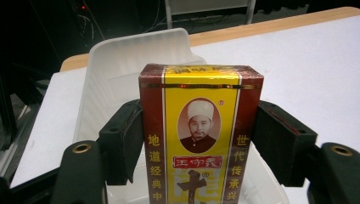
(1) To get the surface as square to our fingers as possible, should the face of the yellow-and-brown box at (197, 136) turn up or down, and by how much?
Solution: turn it 1° up
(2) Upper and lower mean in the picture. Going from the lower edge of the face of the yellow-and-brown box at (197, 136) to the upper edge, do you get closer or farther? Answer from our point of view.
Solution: closer
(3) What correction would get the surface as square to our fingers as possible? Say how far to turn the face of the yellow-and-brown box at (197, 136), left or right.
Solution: 0°
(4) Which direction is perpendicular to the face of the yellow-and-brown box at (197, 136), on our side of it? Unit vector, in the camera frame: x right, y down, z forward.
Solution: [0.00, 0.32, -0.95]
